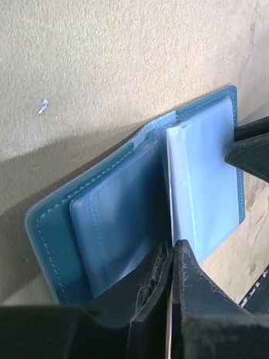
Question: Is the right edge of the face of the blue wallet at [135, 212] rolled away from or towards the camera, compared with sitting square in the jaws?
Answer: away

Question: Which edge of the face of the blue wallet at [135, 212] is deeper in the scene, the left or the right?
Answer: right

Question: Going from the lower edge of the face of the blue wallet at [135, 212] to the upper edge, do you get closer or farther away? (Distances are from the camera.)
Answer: closer

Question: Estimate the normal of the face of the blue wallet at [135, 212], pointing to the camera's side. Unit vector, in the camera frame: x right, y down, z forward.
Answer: [0.66, 0.20, -0.73]

